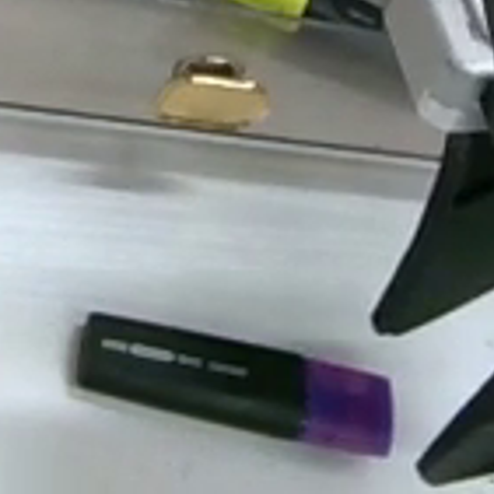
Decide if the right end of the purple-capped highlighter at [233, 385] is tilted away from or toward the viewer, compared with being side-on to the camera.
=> away from the viewer
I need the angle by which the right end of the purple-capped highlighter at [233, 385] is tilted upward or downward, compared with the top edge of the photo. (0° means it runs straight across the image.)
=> downward by 14°
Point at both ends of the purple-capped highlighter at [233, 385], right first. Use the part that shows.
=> [393, 426] and [78, 345]
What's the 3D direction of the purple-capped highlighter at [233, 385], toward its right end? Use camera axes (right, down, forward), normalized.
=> [0.93, 0.23, 0.27]
